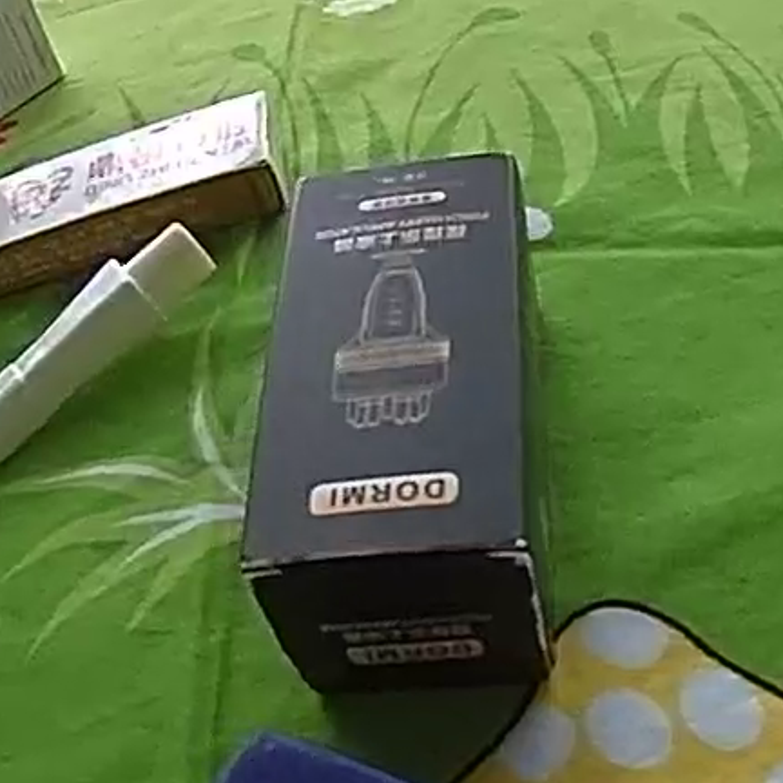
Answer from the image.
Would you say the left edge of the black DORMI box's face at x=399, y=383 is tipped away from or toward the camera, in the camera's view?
Away
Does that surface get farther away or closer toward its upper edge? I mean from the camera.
Farther away
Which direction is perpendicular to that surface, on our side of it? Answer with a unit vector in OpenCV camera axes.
x=-0.20, y=-0.65, z=-0.73
